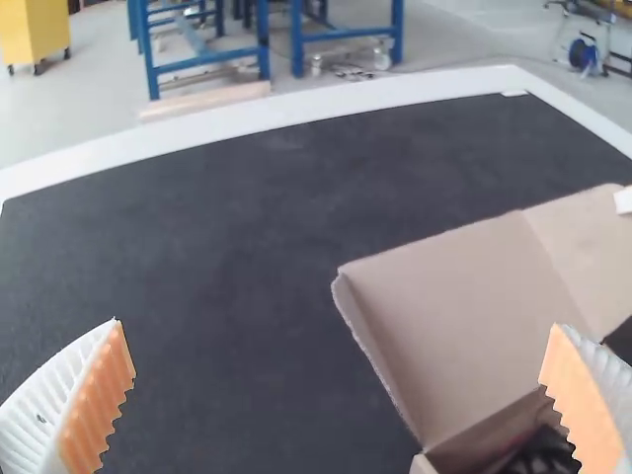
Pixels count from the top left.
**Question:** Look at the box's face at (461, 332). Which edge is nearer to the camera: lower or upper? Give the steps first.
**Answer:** Normal (right, down, forward): [0.20, -0.45, -0.87]
Result: lower

